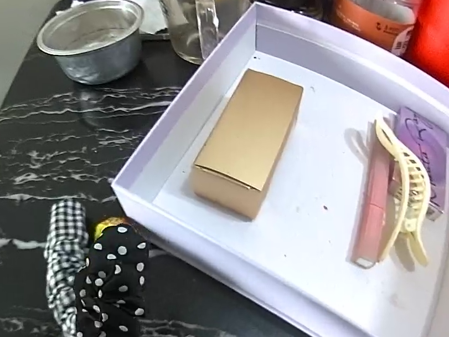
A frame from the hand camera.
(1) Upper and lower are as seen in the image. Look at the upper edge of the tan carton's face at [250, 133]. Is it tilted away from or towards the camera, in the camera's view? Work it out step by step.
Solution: Normal (right, down, forward): x=0.03, y=-0.57, z=-0.82
Result: away
